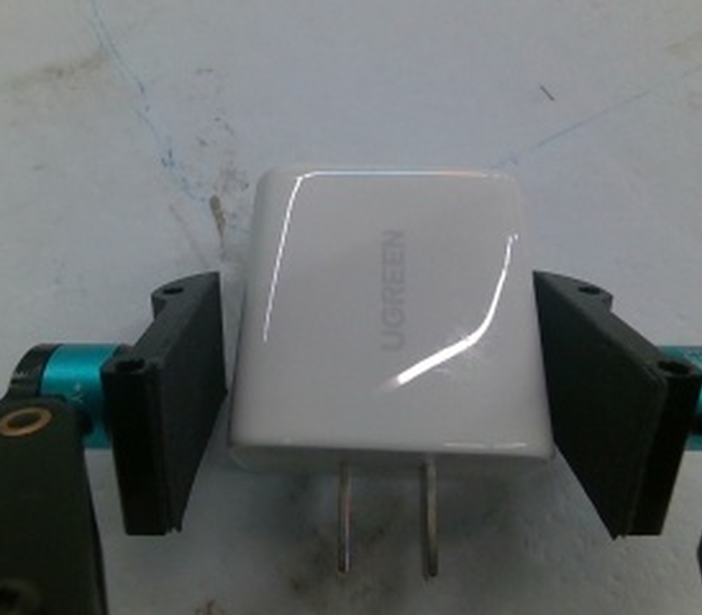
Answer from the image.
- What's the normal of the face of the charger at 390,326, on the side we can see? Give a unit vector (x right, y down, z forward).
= [0.04, -0.38, -0.92]
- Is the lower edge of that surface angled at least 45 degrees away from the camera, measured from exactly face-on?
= No.
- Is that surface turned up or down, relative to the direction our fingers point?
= Up.
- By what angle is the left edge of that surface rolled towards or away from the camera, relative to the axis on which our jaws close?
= 0 degrees.
